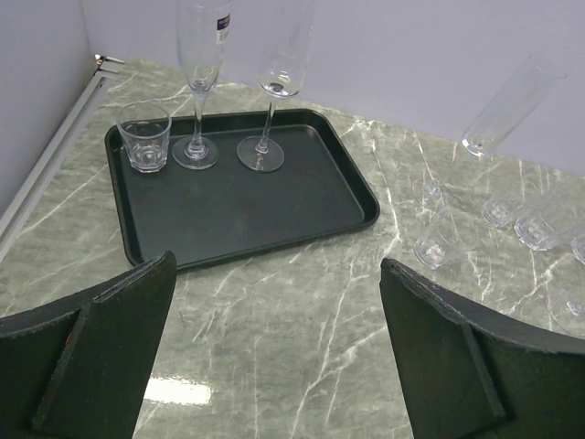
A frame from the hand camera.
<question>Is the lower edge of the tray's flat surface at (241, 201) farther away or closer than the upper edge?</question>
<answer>closer</answer>
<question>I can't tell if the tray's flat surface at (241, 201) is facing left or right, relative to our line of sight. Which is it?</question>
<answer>right</answer>
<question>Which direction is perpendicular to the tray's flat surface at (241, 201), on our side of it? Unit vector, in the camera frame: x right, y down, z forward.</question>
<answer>[0.24, -0.56, -0.79]</answer>
